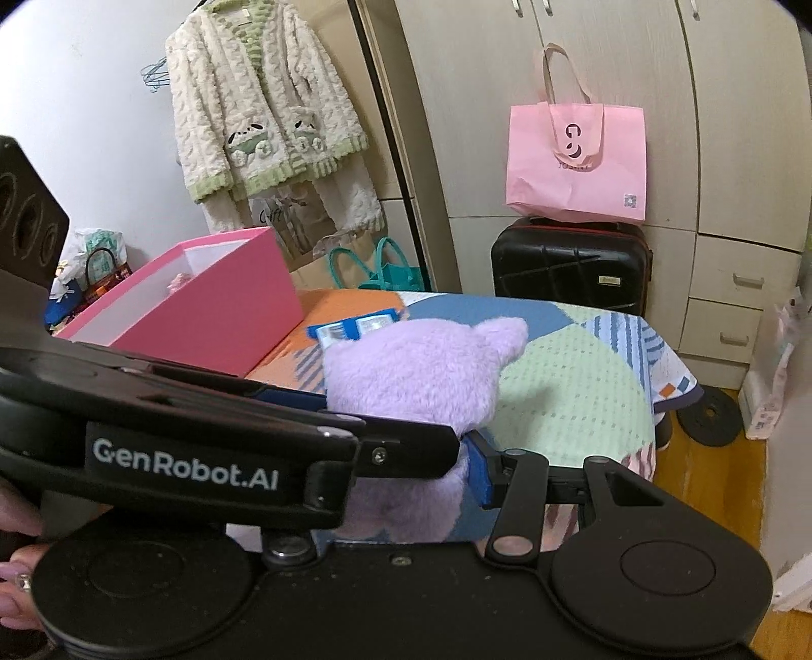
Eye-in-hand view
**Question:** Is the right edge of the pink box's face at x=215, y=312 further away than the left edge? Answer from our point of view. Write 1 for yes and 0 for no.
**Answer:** 1

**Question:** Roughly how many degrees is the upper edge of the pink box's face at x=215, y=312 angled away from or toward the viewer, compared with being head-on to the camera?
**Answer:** 3° toward.

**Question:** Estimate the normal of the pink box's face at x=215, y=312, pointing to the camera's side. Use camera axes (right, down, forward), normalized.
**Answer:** x=0.88, y=0.09, z=-0.47

